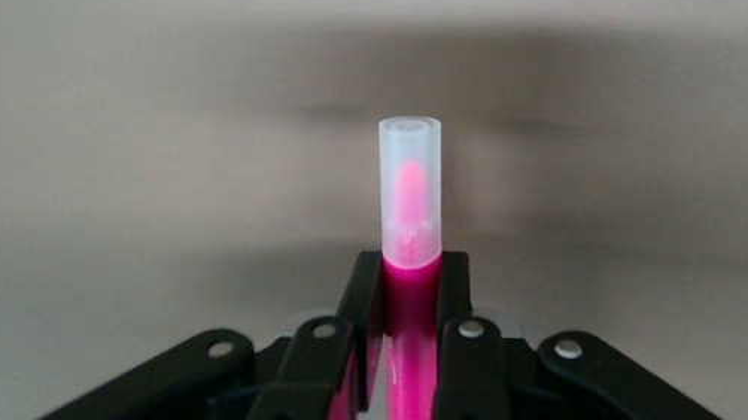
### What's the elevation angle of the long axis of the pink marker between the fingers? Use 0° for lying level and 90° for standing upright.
9 degrees

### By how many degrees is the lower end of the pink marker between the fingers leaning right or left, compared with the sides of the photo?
0 degrees

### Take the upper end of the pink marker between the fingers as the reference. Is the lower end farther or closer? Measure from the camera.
farther

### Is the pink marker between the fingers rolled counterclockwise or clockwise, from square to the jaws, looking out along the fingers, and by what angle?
clockwise by 2 degrees

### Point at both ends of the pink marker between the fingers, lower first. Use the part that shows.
<411, 419> and <413, 118>

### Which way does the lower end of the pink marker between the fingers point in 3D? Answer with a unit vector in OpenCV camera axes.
x=0.01, y=0.95, z=0.32

